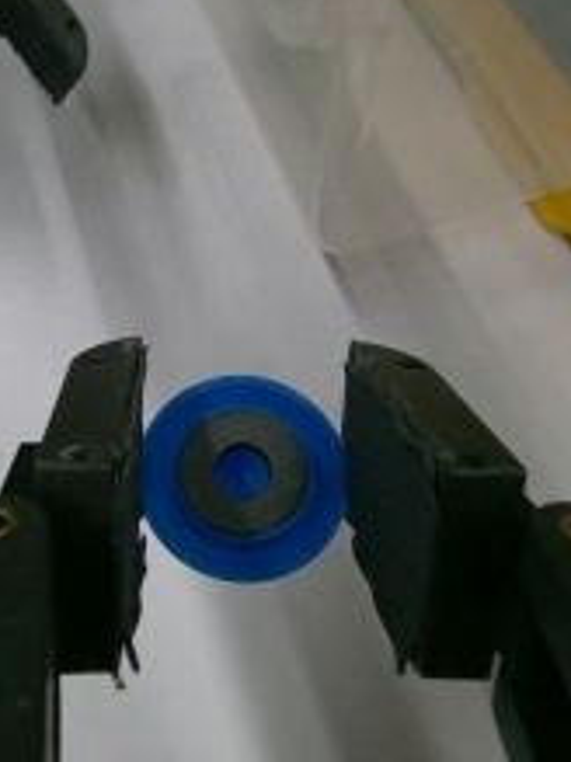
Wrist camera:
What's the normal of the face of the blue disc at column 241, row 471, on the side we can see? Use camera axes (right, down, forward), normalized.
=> x=0.13, y=-0.31, z=-0.94
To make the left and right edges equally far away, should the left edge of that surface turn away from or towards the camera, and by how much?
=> turn it away from the camera by 4°
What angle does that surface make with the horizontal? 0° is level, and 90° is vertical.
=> 8°
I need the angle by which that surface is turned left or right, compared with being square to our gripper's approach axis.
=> left by 2°
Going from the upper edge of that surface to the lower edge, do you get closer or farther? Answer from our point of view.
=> closer
